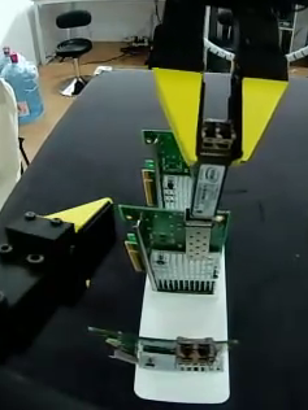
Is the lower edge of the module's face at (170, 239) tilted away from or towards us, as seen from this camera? Away
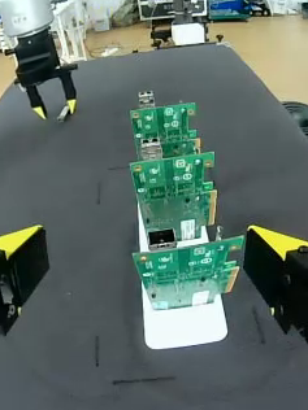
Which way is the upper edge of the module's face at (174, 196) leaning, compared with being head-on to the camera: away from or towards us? Towards
